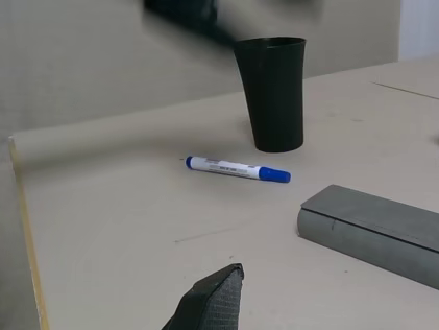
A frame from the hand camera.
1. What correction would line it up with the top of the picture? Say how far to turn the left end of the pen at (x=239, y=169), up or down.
Turn it down by 9°.
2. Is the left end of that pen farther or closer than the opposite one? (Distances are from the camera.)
Farther.
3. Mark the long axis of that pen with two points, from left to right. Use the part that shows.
(x=185, y=161) and (x=290, y=177)
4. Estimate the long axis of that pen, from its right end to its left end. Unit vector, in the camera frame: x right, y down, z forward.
(-0.82, -0.11, 0.57)
